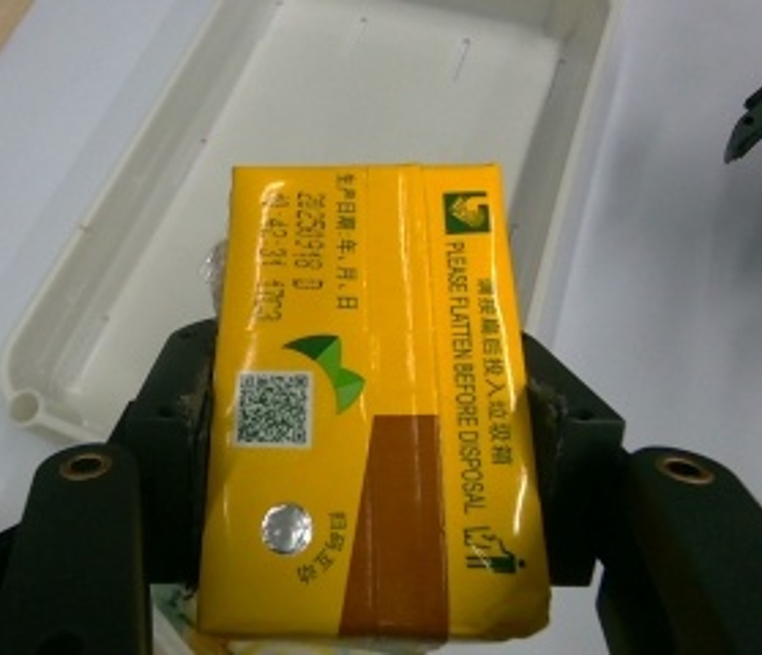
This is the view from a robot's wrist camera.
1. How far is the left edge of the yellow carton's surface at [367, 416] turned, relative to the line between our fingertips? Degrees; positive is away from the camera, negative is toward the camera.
1
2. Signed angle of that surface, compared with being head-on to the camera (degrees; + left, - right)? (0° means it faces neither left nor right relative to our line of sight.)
-6
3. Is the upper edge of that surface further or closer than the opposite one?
Further.
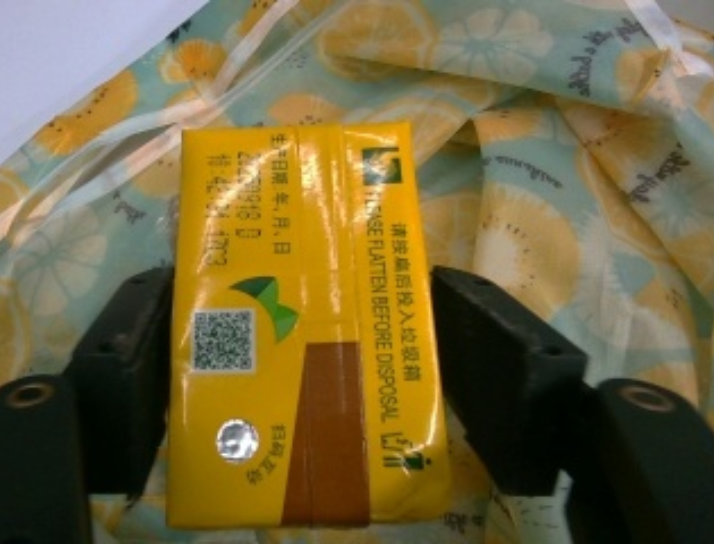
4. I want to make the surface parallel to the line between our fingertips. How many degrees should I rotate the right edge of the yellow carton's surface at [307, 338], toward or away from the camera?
Turn it away from the camera by 4°.
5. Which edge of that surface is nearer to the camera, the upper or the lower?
The lower edge.
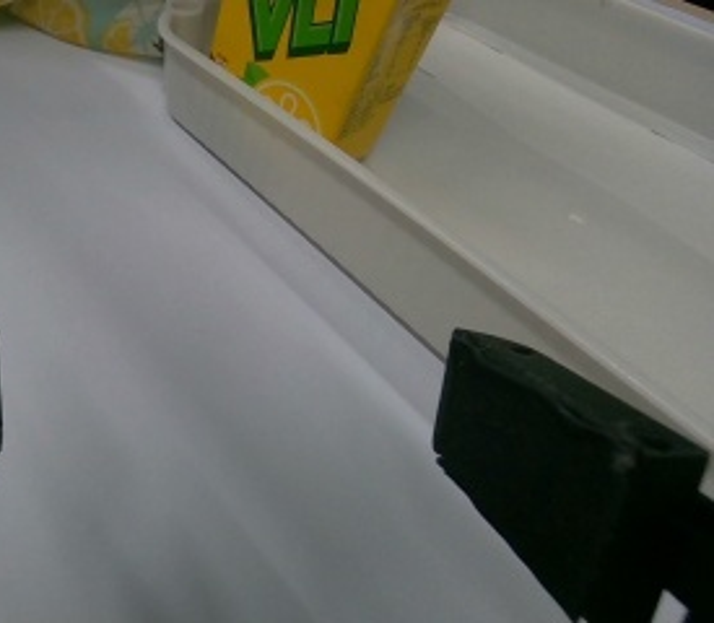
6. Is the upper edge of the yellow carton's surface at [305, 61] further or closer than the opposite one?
Closer.
